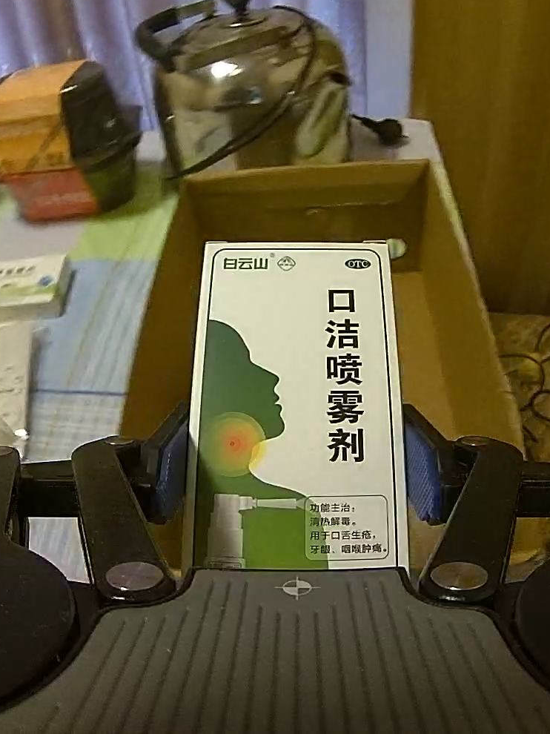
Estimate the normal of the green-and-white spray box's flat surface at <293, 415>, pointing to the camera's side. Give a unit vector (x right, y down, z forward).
x=-0.04, y=-0.39, z=-0.92
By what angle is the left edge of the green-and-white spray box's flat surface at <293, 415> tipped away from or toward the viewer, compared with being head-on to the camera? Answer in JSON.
{"direction": "none", "degrees": 0}
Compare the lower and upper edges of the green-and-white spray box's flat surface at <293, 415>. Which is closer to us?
Lower
